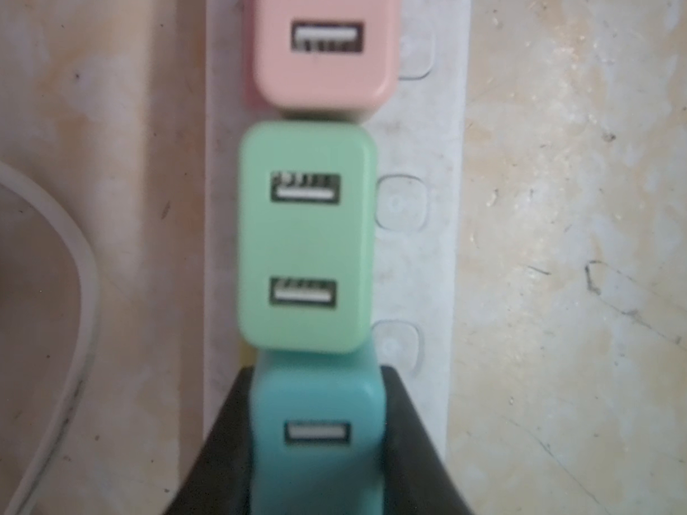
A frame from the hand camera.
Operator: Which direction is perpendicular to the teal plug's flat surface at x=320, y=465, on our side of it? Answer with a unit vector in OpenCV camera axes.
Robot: [0.06, 0.33, -0.94]
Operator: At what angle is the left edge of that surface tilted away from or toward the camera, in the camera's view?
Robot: 0 deg.
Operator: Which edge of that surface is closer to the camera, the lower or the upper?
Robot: Upper.
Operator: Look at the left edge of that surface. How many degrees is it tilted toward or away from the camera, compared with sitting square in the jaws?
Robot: 1 deg away.
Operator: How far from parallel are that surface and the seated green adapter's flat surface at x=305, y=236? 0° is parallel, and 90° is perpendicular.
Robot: 3 deg.
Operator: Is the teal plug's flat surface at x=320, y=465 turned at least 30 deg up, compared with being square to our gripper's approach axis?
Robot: No.
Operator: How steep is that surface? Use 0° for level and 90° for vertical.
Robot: 4 deg.
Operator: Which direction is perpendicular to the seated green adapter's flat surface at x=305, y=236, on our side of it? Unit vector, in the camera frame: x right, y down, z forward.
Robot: [0.04, 0.28, -0.96]
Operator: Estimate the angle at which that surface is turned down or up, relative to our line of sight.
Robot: 14 deg down.
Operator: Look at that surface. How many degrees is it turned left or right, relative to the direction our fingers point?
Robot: 2 deg left.
